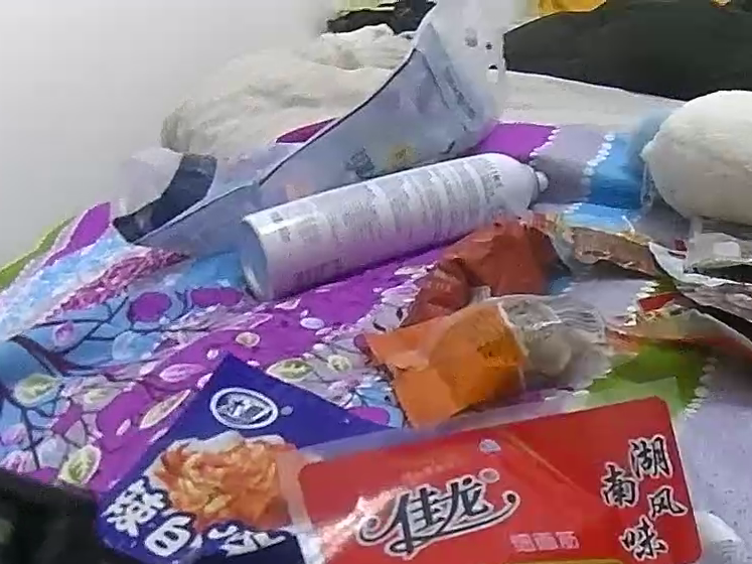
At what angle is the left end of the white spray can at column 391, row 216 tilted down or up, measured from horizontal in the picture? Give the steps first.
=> Ends: left column 242, row 269; right column 544, row 175
Result: 17° down
